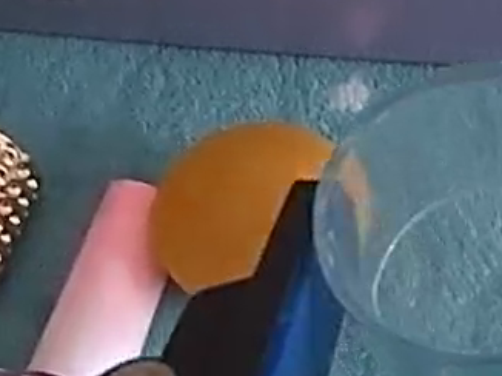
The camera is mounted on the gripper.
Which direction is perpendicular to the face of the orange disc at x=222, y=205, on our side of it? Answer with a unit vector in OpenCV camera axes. [-0.30, -0.47, -0.83]
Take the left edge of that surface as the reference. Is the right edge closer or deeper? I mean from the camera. closer
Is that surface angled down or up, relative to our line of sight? up
